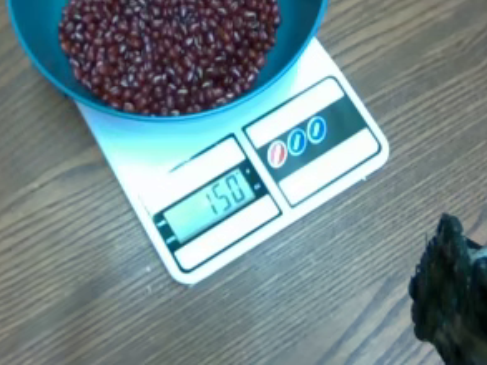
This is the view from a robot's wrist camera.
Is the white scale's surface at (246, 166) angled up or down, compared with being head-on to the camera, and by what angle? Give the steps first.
Normal (right, down, forward): x=0.11, y=-0.07, z=-0.99
Result: up by 6°
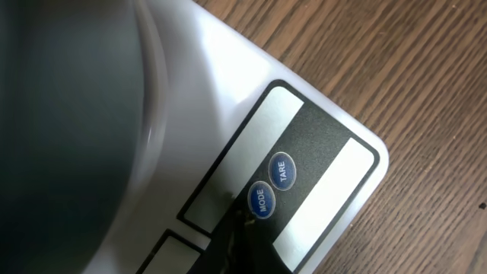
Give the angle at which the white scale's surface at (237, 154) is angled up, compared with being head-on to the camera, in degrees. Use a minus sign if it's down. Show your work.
Normal (right, down, forward): x=0.04, y=0.07, z=-1.00
Result: -8
